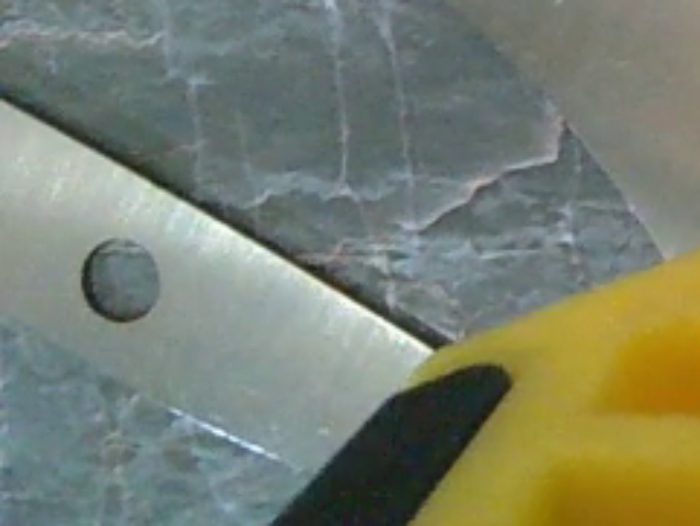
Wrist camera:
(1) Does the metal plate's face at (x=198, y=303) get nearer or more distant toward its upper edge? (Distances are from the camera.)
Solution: Nearer
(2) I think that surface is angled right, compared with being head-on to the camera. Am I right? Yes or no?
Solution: No
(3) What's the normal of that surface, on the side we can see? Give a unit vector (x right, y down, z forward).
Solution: (-0.50, 0.32, -0.80)
